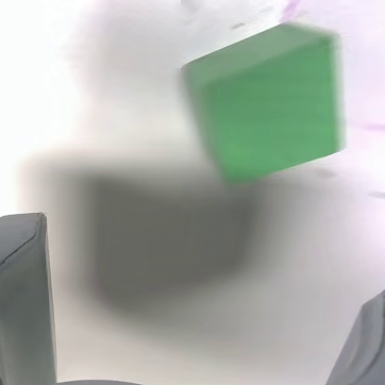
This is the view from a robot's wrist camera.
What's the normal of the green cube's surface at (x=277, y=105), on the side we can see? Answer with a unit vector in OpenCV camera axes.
(0.10, 0.44, -0.89)
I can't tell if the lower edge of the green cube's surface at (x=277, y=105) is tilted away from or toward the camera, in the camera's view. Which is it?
Away from the camera
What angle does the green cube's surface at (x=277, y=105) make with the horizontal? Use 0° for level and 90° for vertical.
4°
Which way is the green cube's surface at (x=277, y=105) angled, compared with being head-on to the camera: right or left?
Right
